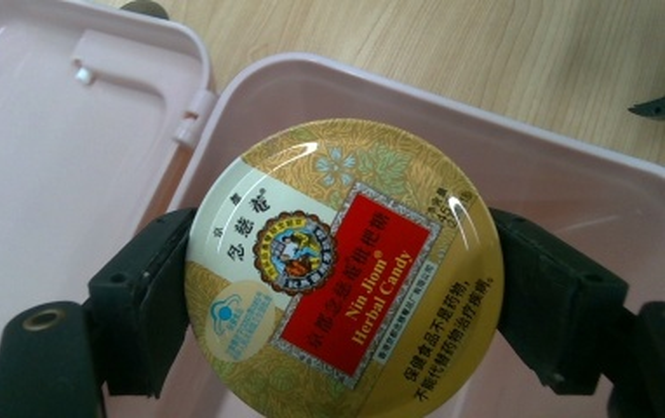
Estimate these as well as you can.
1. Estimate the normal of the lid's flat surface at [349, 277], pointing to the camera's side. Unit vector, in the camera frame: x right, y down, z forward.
[0.02, 0.04, -1.00]
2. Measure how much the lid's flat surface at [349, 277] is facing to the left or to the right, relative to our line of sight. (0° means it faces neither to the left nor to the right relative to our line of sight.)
to the right by 3 degrees
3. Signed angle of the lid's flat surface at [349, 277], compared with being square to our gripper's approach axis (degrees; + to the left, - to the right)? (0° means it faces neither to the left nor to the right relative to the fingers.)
5
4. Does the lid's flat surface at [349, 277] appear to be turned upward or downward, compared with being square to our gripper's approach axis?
upward
